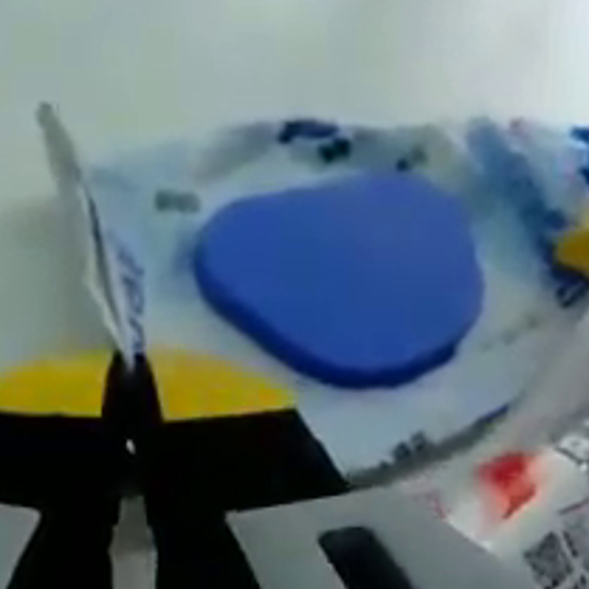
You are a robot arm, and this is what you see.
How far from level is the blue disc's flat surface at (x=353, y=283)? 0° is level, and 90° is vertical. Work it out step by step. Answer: Normal (right, down, forward): [0.40, -0.55, -0.73]
Up: [0.42, -0.56, -0.71]
Result: 2 deg
